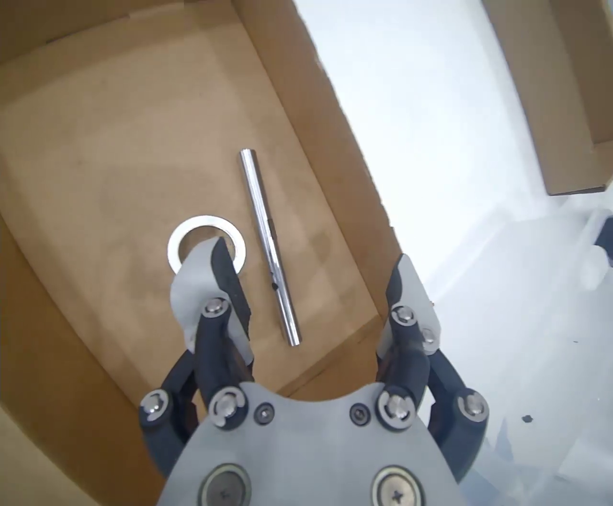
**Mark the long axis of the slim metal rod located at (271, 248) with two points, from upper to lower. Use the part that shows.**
(247, 148) and (295, 345)

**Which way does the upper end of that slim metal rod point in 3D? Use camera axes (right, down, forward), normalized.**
x=-0.23, y=-0.97, z=-0.09

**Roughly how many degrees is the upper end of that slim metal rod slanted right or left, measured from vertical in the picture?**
Left by 14 deg.

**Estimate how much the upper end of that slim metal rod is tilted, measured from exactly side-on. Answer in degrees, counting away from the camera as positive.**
-3

